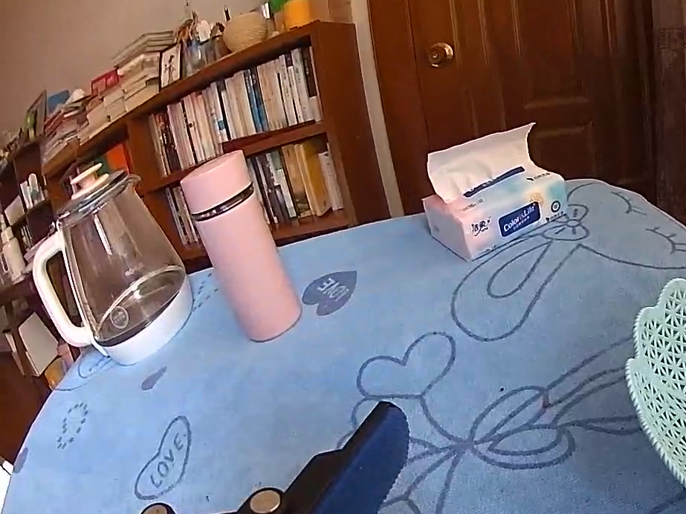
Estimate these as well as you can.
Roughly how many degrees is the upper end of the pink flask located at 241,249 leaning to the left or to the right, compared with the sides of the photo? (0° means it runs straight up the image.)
Left by 21°.
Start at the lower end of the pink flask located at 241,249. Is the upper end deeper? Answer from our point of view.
No.
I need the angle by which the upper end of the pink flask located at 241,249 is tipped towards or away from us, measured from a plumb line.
Away by 1°.
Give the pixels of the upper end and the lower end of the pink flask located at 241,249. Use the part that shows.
212,158 and 279,336
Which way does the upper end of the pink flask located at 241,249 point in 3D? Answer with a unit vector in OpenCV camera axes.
x=-0.31, y=-0.87, z=-0.38
